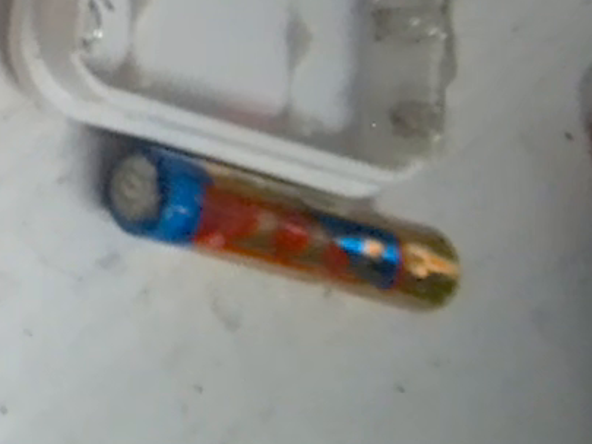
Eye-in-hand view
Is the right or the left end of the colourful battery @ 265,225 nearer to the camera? left
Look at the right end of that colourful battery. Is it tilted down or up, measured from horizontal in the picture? down
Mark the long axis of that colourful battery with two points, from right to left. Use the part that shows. 459,283 and 104,177
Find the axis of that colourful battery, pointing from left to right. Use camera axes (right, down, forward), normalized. x=0.66, y=0.16, z=0.74
